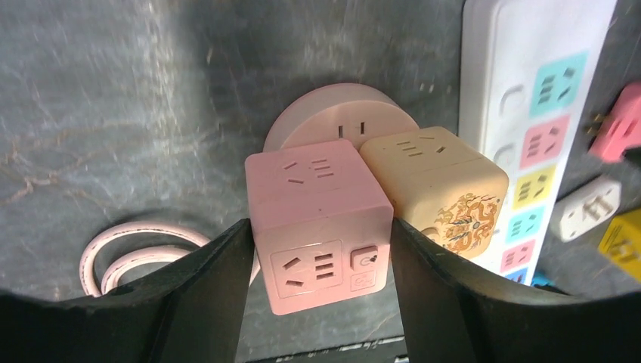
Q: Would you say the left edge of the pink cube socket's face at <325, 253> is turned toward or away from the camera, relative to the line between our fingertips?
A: toward
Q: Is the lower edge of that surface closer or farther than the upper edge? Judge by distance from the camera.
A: farther
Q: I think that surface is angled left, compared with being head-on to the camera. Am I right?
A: no
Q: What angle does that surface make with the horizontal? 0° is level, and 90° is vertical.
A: 3°
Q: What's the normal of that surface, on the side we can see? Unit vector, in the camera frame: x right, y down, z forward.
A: x=0.25, y=0.51, z=-0.82
